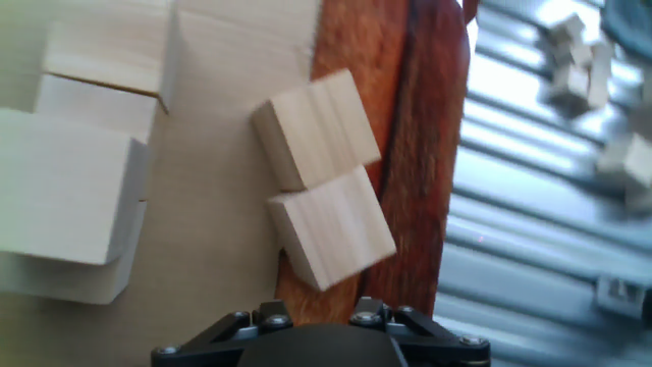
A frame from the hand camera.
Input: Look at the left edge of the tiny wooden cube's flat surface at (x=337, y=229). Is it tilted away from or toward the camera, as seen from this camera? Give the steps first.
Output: Normal (right, down, forward): x=0.29, y=-0.03, z=-0.96
Result: toward
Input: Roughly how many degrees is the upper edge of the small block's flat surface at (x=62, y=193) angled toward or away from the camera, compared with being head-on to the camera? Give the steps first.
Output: Normal (right, down, forward): x=0.23, y=-0.04, z=-0.97
Result: away by 1°
